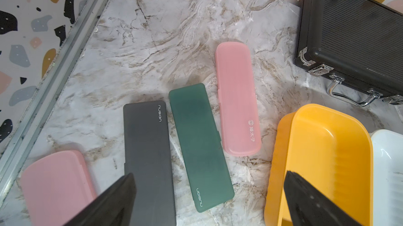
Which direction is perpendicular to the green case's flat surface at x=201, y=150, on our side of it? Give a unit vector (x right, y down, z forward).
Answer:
[0.15, -0.11, -0.98]
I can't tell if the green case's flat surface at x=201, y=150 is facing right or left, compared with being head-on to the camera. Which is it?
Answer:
right
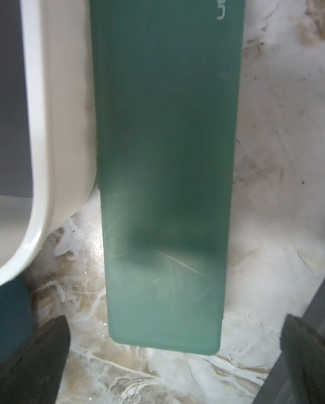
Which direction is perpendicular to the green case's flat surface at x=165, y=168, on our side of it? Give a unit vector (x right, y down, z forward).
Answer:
[-0.17, 0.25, -0.95]
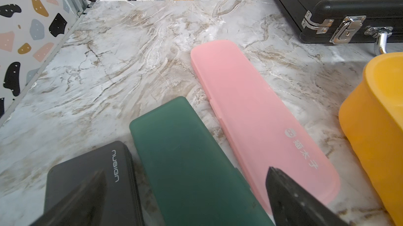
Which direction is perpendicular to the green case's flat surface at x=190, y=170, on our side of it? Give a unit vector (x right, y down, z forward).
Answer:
[0.05, -0.52, -0.85]
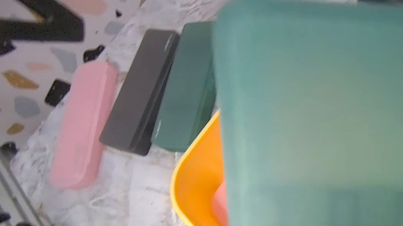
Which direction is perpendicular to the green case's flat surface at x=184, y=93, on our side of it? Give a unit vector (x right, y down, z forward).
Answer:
[-0.61, -0.50, -0.61]
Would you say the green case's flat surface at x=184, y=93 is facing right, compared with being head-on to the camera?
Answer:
no
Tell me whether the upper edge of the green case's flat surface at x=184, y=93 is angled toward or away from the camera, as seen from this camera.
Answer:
away
